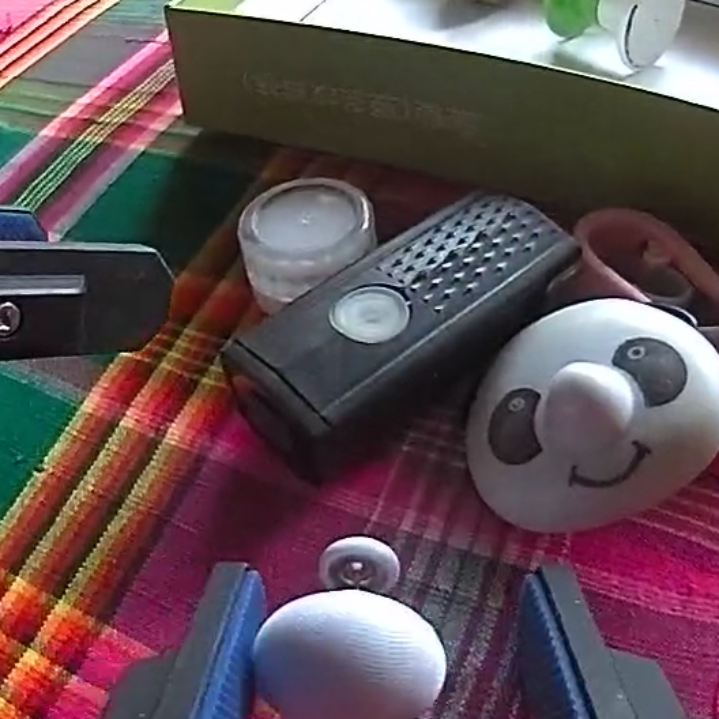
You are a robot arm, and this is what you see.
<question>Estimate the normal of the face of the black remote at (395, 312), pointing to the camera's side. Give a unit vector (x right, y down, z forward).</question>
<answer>[-0.03, -0.63, -0.78]</answer>
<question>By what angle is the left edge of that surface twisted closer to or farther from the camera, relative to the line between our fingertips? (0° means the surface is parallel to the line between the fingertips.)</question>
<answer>0°</answer>
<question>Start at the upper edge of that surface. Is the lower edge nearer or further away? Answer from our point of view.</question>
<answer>Nearer</answer>
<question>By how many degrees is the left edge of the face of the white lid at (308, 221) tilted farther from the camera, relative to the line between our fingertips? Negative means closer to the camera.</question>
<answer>5</answer>
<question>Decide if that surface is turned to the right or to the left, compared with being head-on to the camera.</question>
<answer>To the left</answer>
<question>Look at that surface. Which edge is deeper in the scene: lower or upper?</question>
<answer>The upper edge</answer>
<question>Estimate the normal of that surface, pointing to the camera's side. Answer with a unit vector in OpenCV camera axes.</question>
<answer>[-0.11, -0.64, -0.76]</answer>
